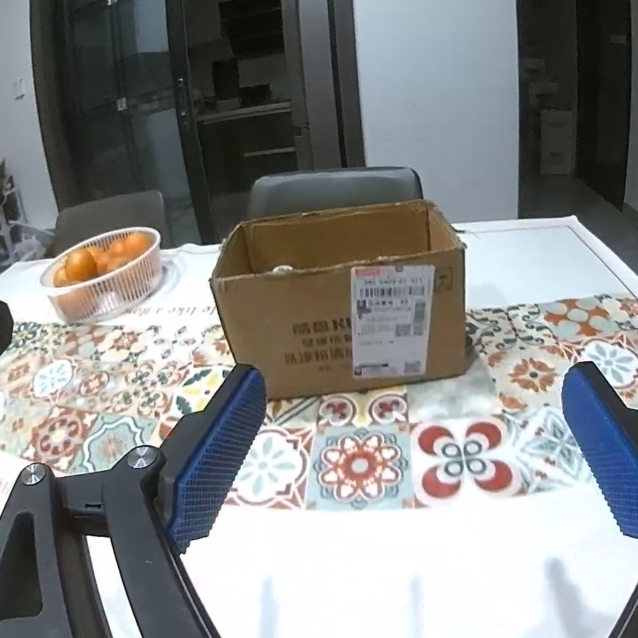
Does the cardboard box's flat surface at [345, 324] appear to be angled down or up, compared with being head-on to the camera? down
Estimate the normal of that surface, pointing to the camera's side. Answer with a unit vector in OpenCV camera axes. [-0.02, 0.56, -0.83]
